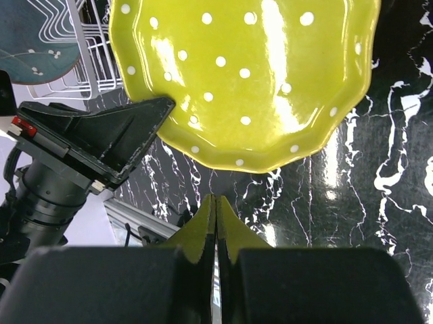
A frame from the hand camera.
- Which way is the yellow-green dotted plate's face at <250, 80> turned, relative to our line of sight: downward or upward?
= Down.
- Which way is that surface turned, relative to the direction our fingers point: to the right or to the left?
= Left.
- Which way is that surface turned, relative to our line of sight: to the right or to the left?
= Left.
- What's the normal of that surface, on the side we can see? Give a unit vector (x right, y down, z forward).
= x=-0.45, y=0.43, z=-0.79
